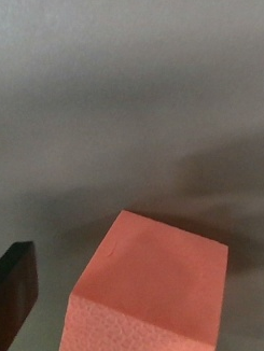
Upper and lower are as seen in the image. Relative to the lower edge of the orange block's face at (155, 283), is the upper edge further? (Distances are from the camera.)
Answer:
yes
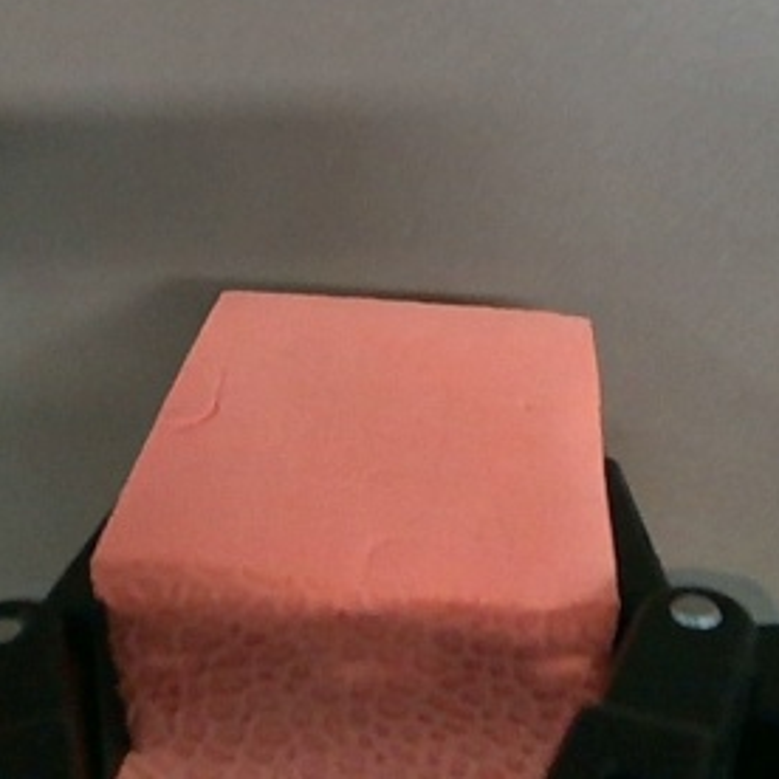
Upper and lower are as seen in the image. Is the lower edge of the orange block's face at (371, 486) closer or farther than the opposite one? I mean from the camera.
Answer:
closer
